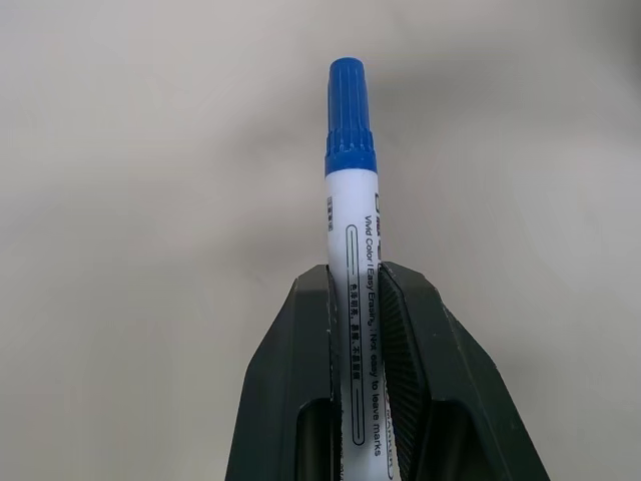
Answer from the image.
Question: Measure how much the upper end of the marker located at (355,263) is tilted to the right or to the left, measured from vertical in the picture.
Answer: 3 degrees to the left

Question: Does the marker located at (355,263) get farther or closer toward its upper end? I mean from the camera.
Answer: Farther

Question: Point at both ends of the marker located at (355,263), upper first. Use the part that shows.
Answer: (342,58) and (367,480)

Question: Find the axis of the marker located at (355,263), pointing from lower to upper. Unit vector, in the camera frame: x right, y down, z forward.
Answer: [-0.04, -0.98, 0.19]

